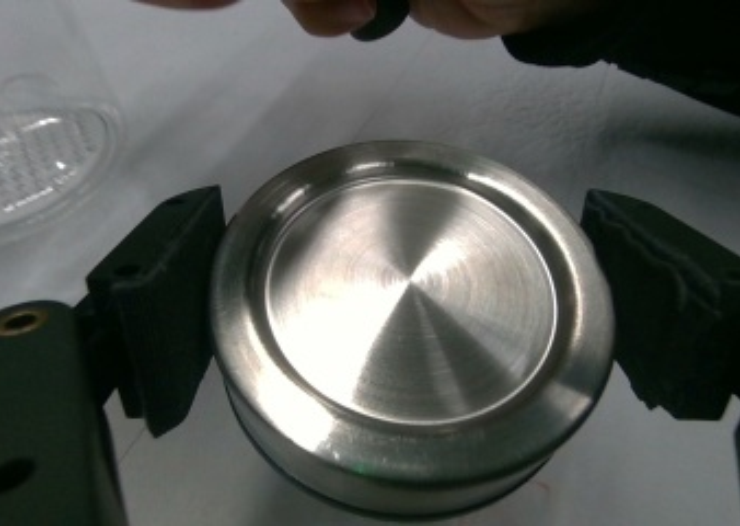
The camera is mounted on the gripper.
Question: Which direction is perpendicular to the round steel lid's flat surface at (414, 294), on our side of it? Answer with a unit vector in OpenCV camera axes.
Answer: x=0.01, y=-0.49, z=-0.87

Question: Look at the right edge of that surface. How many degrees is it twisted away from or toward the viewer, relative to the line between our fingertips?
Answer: 1 deg away from the viewer

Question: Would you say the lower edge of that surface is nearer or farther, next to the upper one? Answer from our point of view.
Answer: nearer

